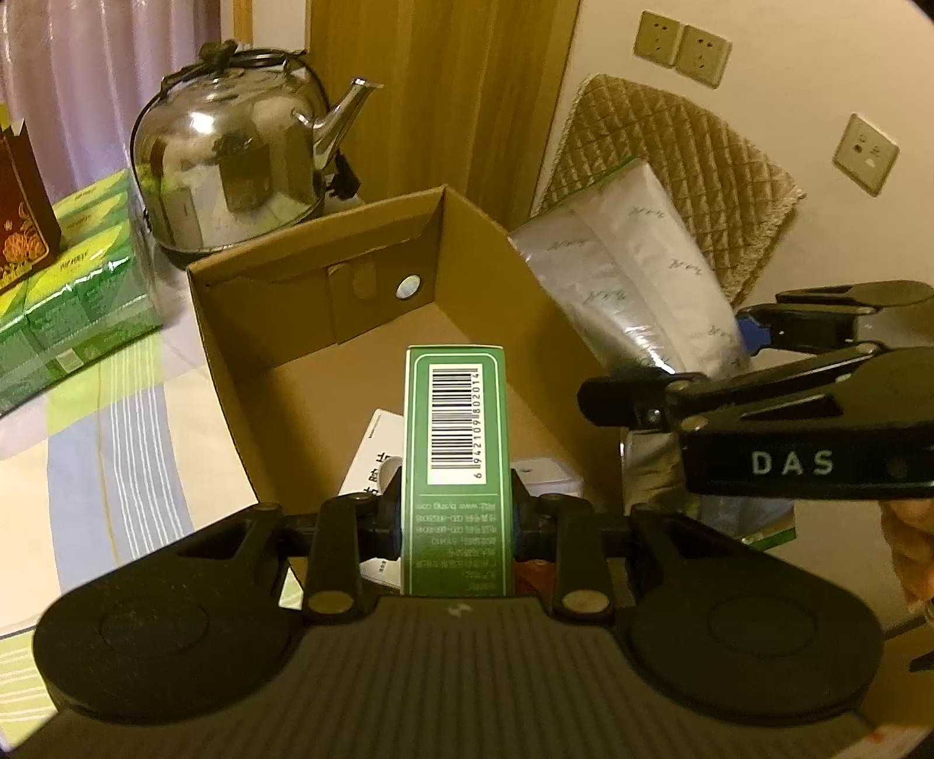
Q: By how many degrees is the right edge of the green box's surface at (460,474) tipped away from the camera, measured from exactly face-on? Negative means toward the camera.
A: -1
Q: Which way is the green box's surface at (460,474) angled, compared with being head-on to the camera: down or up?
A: up
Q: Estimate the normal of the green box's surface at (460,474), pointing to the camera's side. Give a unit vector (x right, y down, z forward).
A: (-0.01, -0.42, -0.91)
